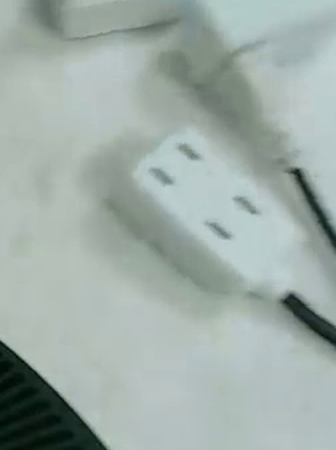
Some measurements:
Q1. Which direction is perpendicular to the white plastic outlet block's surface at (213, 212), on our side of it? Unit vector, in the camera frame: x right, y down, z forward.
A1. [0.33, -0.34, -0.88]

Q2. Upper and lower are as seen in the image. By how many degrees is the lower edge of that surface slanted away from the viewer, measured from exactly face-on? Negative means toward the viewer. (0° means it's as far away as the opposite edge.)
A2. -23

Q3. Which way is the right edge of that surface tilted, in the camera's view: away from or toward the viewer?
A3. Away

